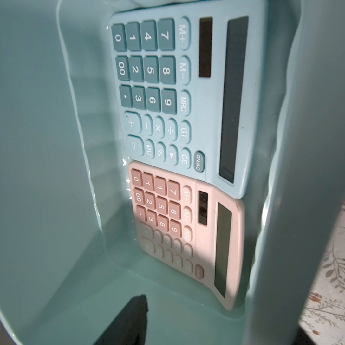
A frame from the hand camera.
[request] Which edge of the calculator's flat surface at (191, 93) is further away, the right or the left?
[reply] left
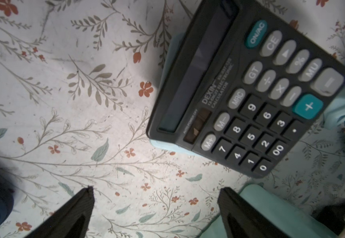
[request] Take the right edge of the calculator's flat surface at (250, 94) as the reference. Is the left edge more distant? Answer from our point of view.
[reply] no
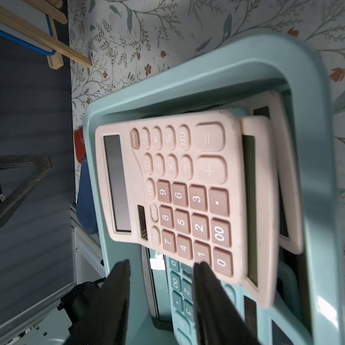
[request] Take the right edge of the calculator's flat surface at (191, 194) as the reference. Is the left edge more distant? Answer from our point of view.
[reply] yes
